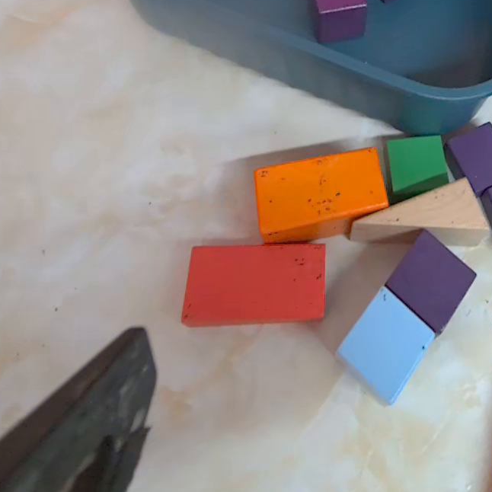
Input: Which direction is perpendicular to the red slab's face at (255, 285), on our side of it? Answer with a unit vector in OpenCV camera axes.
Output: (-0.12, -0.23, -0.97)
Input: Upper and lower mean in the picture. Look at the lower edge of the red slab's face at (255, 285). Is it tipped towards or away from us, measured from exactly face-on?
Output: Towards
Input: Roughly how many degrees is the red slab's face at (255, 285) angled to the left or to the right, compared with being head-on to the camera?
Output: Left by 6°
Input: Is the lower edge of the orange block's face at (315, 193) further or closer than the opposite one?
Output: Closer
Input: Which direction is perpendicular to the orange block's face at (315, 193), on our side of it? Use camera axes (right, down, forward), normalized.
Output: (-0.12, -0.24, -0.96)
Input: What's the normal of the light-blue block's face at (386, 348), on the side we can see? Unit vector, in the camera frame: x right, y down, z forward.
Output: (-0.12, -0.27, -0.96)
